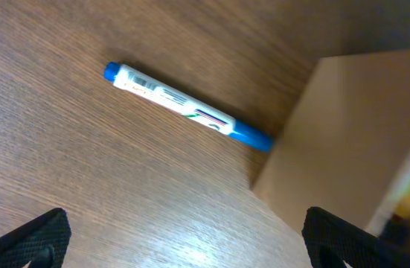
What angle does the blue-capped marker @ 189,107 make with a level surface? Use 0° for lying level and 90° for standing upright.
1 degree
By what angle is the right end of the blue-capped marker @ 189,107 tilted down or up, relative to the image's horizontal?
Down by 25 degrees
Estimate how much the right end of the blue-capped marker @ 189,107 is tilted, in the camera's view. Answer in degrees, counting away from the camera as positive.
18
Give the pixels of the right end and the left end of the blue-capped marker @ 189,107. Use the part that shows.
271,146 and 105,68
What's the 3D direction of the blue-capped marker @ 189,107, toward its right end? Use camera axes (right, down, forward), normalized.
(0.85, 0.38, 0.37)
